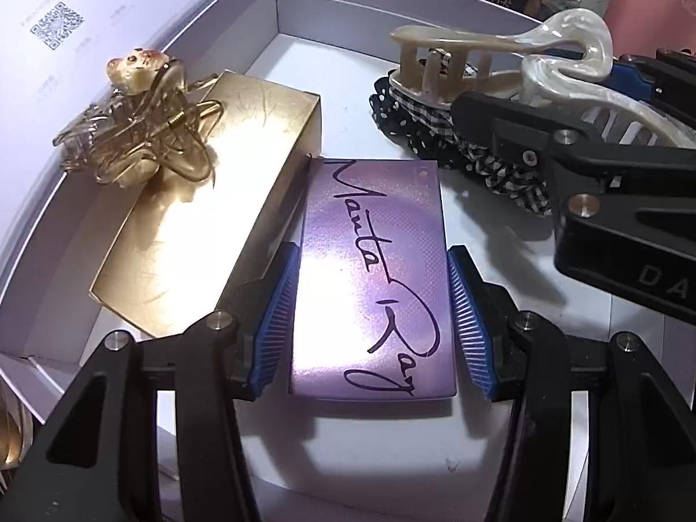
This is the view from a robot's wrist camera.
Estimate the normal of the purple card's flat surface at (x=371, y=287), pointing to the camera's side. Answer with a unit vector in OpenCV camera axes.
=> x=-0.01, y=-0.36, z=-0.93
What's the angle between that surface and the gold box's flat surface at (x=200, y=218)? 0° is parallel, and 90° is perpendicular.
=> 7 deg
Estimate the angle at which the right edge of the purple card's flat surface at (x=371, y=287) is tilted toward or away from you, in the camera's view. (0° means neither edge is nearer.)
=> 3 deg away
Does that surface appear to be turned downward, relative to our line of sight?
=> no
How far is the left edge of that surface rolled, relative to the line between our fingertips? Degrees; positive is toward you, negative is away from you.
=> 2
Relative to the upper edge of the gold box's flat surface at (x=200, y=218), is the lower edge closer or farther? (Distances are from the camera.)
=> closer
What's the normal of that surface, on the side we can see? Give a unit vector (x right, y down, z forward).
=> x=0.09, y=-0.28, z=-0.96
